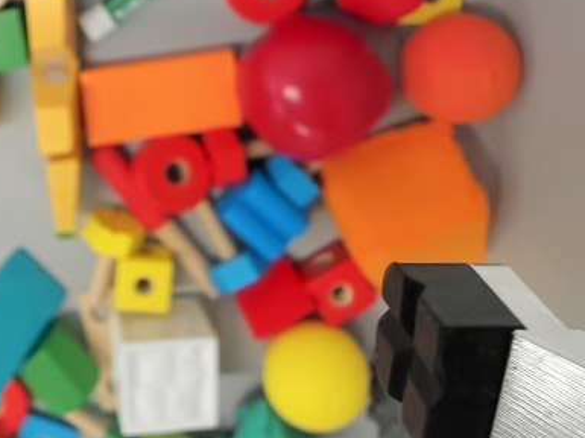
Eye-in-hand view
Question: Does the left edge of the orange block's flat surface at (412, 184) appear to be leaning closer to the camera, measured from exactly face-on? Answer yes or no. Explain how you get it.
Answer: Normal (right, down, forward): [0.07, -0.19, -0.98]
Result: Yes.

